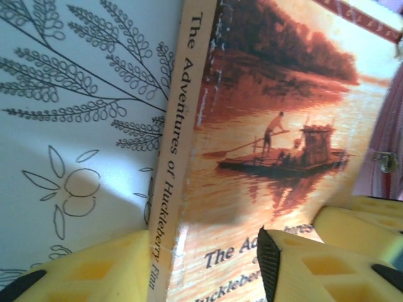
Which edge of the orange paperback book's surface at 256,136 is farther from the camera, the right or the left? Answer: the right edge
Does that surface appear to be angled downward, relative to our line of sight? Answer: yes
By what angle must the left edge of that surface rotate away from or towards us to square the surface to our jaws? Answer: turn it 32 degrees away from us
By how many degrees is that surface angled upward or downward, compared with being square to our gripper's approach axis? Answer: 1 degree downward
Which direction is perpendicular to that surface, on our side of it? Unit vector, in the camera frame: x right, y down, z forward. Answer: [0.52, 0.38, -0.77]
